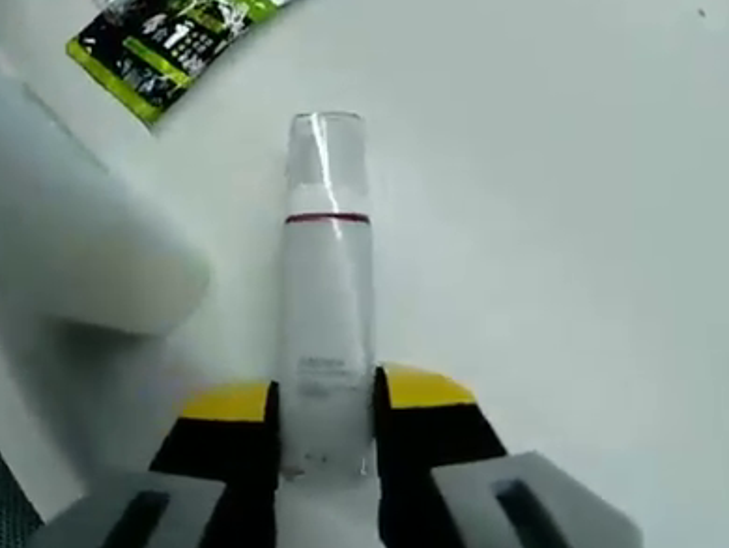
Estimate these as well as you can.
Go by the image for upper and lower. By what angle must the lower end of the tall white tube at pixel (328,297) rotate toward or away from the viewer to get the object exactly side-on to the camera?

turn it away from the viewer by 11°

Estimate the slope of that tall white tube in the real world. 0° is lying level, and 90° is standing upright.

1°

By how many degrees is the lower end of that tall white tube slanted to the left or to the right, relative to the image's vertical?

0°

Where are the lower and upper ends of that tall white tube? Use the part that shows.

(328,479) and (329,113)

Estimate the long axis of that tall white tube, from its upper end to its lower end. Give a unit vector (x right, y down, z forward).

[0.02, 0.98, -0.21]

